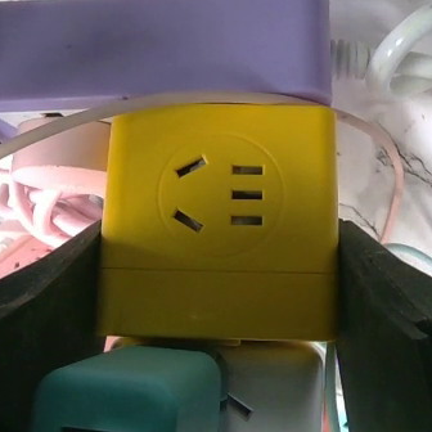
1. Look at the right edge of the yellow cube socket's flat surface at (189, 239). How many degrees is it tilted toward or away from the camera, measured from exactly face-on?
7° toward
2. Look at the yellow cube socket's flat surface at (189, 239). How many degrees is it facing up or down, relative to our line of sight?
6° up
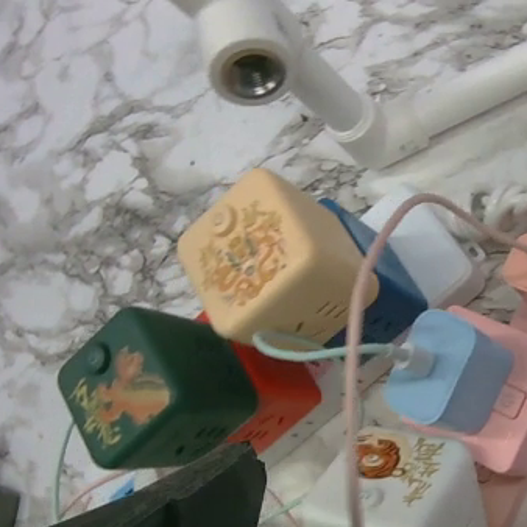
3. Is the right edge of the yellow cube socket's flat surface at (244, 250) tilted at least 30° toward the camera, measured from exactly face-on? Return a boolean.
true
